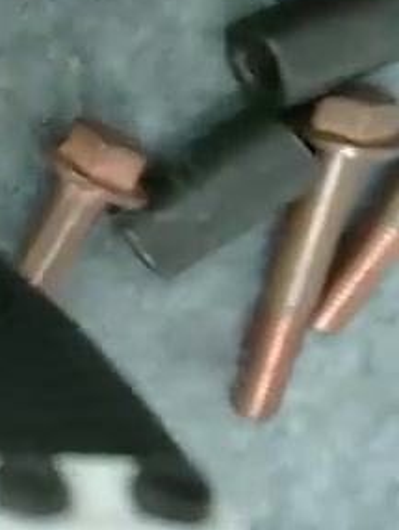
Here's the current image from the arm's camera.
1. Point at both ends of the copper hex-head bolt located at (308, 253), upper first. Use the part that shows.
(372, 89) and (244, 416)
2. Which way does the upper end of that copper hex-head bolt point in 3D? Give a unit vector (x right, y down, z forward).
(0.28, -0.83, -0.49)
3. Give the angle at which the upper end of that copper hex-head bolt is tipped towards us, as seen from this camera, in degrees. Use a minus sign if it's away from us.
27
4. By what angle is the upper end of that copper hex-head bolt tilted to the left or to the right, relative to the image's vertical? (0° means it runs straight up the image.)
21 degrees to the right
